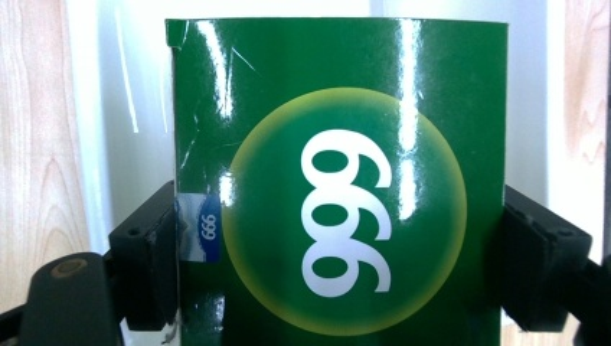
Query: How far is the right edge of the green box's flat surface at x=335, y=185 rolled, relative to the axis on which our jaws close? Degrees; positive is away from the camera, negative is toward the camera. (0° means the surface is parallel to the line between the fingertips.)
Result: 1
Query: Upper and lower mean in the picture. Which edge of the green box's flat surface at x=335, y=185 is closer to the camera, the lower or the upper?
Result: upper
